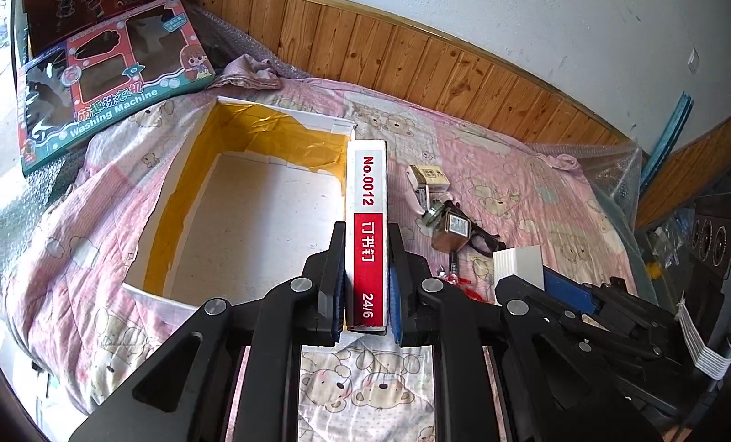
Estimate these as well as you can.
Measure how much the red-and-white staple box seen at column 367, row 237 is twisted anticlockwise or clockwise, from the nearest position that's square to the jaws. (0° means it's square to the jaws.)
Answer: 0°
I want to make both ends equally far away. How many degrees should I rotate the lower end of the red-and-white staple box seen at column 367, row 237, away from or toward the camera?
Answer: turn it 1° away from the camera
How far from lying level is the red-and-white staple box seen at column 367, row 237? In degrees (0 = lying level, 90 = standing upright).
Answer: 30°
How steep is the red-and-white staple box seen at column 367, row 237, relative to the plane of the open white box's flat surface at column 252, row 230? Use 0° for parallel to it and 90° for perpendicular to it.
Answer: 29°
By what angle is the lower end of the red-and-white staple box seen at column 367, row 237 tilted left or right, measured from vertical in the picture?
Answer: 0°
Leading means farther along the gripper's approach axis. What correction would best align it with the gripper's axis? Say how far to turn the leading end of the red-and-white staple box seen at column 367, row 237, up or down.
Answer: turn it 57° down
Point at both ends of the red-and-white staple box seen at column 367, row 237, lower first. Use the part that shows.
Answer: column 367, row 333 and column 367, row 139
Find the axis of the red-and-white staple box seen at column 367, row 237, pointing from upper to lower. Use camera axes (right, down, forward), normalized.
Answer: [0.00, 1.00, -0.08]
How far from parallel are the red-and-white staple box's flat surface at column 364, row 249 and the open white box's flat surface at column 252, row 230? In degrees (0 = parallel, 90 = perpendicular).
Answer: 37°
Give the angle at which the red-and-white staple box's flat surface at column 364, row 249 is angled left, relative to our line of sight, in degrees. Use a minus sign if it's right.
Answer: 5
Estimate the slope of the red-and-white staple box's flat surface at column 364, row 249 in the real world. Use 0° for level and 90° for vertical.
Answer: 37°
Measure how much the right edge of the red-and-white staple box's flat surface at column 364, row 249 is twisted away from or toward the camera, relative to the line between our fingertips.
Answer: 5° toward the camera
